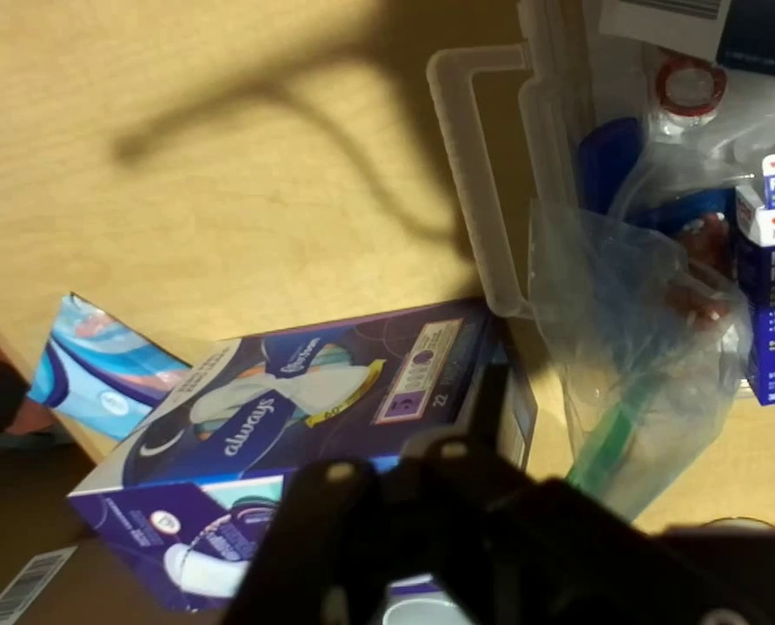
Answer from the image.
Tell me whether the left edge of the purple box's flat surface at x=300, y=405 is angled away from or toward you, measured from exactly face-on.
Away from me
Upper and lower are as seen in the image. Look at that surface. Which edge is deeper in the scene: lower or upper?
The upper edge
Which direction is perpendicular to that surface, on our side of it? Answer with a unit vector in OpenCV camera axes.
x=-0.36, y=-0.84, z=-0.41
